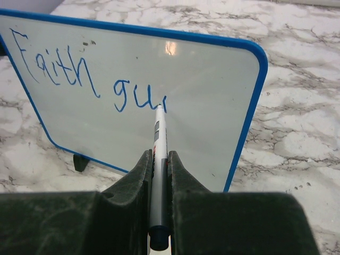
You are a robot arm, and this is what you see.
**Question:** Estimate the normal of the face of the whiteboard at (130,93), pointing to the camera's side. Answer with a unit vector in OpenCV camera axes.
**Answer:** (-0.37, 0.58, -0.73)

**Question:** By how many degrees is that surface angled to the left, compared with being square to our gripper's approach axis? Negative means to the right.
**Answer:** 22

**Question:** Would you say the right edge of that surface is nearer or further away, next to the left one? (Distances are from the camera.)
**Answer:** nearer

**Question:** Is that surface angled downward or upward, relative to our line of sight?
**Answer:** downward

